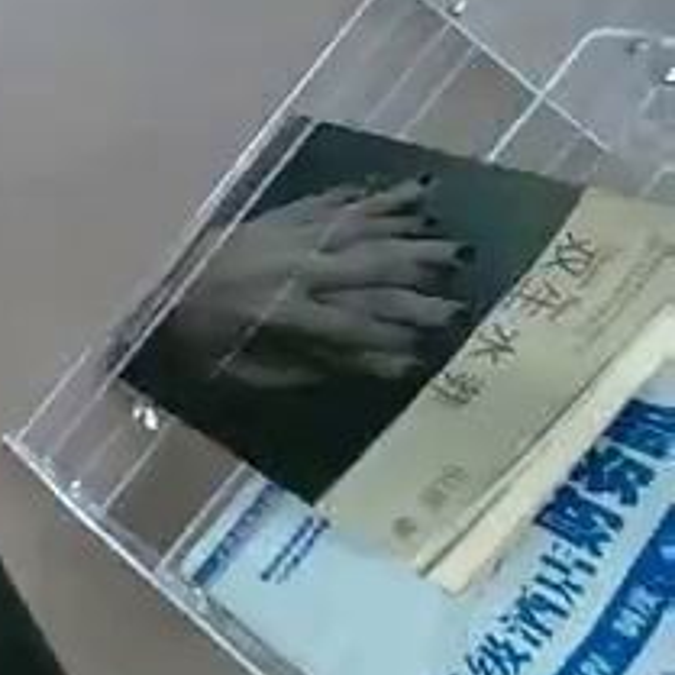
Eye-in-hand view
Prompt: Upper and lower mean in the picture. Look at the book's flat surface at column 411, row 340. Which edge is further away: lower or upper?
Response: the upper edge

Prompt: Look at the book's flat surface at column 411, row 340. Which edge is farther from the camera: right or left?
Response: the left edge

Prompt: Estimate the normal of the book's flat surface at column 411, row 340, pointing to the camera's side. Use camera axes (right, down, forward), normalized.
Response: x=-0.51, y=-0.53, z=-0.68

